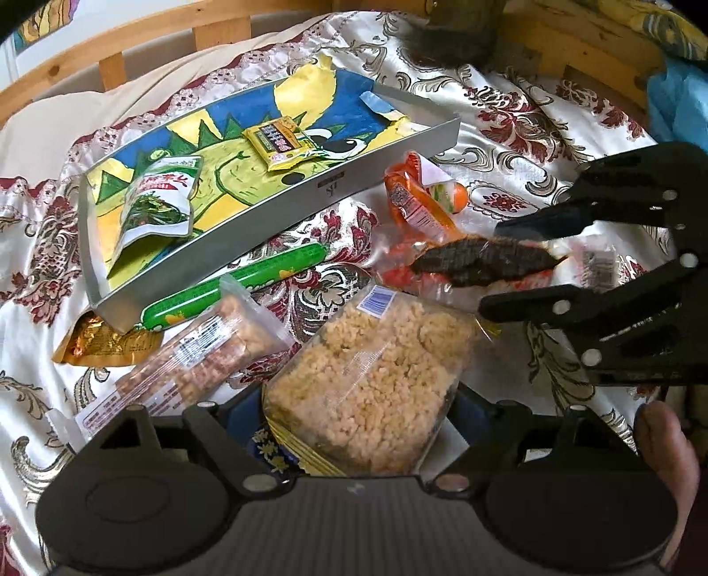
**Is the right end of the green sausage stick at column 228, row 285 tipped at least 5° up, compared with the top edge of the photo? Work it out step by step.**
Ends: right column 326, row 249; left column 134, row 326
Result: Yes.

